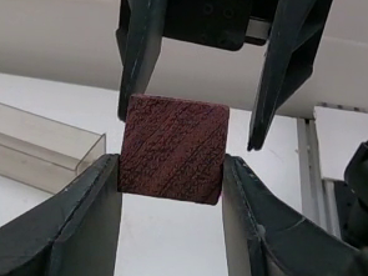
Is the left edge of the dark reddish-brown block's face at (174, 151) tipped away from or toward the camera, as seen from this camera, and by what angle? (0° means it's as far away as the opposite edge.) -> Away from the camera by 2°
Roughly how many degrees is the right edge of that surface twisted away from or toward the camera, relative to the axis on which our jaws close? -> 0°
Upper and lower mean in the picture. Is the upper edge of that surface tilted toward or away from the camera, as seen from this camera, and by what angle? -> Away from the camera by 6°
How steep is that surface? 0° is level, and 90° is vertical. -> 43°
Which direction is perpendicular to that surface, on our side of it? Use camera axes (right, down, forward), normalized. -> (-0.02, -0.14, -0.99)
